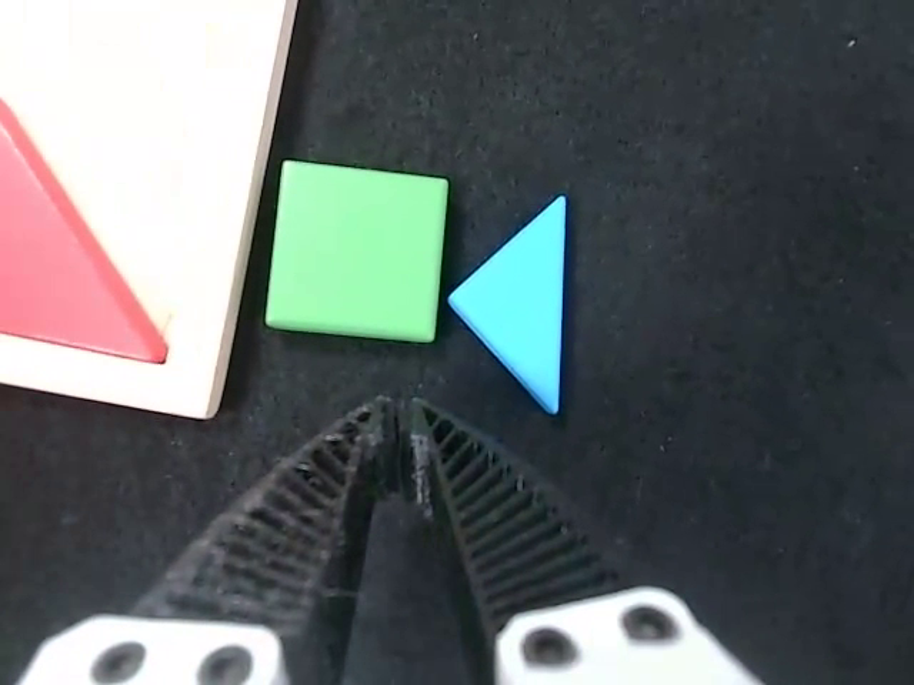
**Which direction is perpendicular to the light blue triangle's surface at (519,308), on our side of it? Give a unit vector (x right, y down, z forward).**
(0.06, -0.05, -1.00)

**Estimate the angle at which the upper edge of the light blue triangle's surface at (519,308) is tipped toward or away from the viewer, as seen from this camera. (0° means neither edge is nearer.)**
6 deg away

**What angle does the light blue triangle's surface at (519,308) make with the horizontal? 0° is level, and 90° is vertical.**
2 deg

